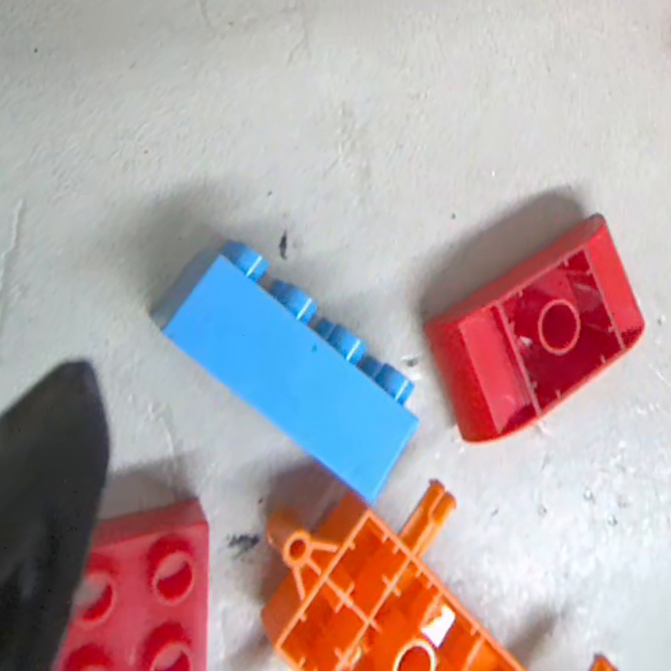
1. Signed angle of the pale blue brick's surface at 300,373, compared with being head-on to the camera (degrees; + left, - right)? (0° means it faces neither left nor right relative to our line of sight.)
-11
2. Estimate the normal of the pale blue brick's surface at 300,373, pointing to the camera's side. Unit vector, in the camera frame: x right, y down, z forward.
(0.22, 0.15, -0.96)
